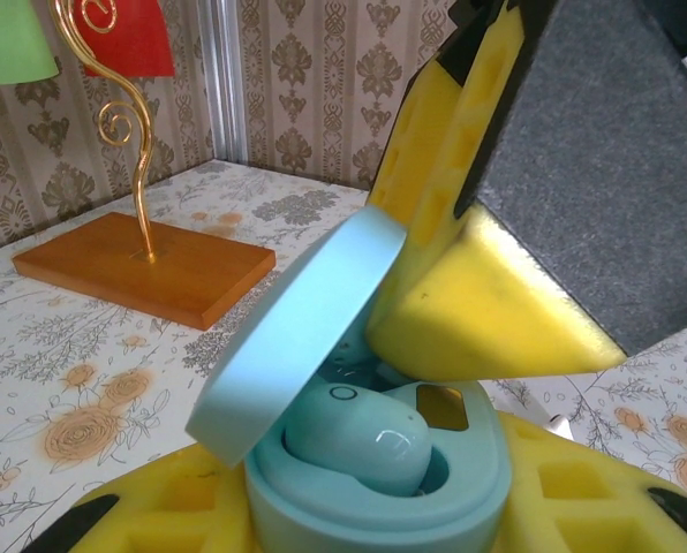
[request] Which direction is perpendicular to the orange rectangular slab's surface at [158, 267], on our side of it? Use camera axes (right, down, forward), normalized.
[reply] [0.03, -0.83, -0.56]
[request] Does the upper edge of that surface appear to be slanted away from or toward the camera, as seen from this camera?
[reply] Away from the camera
